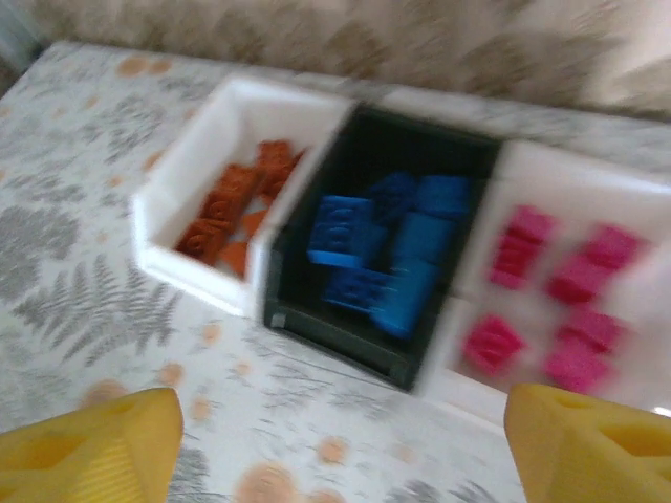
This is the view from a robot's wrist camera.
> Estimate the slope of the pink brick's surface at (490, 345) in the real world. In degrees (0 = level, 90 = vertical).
16 deg
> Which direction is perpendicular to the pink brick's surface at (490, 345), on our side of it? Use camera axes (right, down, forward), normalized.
(-0.30, -0.23, -0.93)
